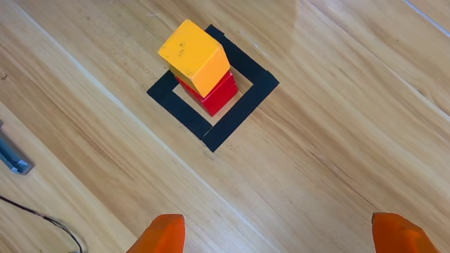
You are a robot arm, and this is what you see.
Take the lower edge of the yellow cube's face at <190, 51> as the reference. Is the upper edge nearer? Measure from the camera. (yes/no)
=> No
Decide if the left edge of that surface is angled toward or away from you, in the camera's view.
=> Away
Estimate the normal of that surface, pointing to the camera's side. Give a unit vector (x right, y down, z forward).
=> [-0.16, -0.35, -0.92]
